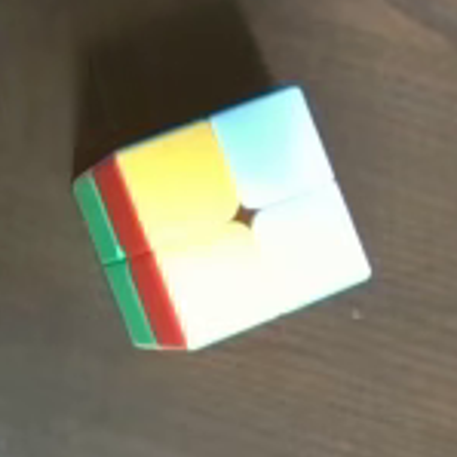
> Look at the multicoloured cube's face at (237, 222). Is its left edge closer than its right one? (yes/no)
Yes.
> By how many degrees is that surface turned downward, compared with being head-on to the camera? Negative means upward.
-6
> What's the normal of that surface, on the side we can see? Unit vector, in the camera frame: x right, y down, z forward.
[0.33, -0.08, -0.94]
